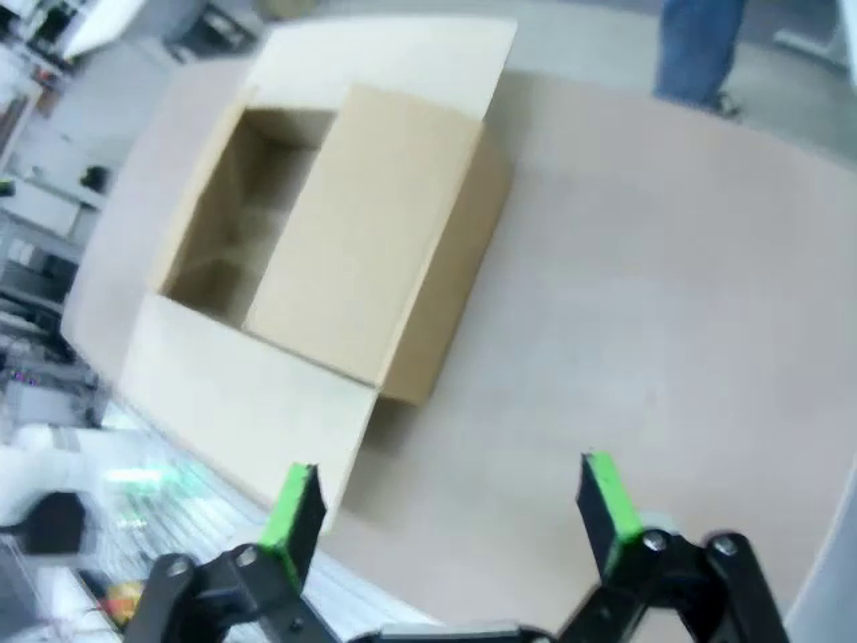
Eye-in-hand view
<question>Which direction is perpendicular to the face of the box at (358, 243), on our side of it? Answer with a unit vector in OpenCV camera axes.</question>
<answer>[-0.05, -0.09, -0.99]</answer>
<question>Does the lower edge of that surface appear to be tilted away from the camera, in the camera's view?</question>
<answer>No.</answer>
